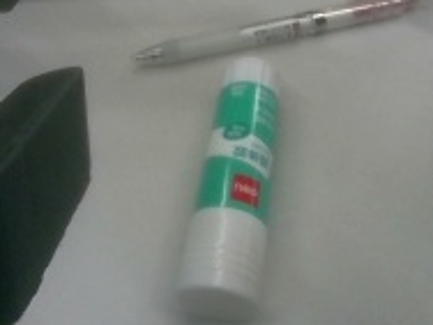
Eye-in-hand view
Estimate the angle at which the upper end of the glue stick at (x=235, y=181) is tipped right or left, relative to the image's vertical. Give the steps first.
Ends: upper (x=257, y=58); lower (x=211, y=317)
Result: right by 10°
